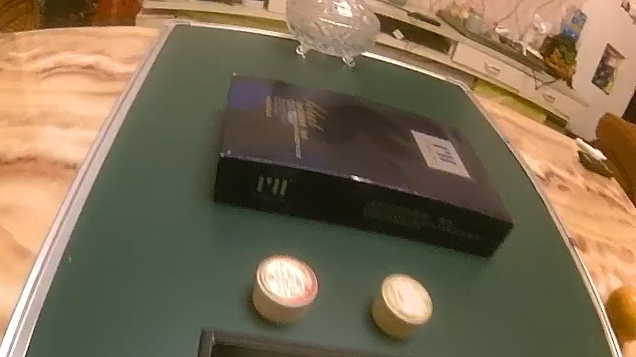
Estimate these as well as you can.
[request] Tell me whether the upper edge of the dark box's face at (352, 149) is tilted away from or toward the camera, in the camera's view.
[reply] away
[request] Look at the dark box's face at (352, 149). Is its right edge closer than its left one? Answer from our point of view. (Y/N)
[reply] N
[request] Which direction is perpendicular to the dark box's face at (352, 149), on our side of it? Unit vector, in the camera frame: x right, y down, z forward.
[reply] x=0.27, y=-0.78, z=-0.57
